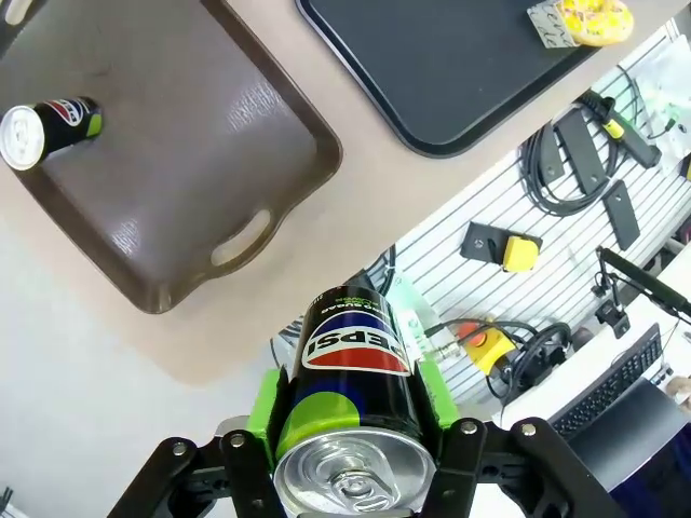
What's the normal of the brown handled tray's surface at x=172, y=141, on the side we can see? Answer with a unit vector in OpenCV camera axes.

x=0.15, y=0.42, z=-0.90

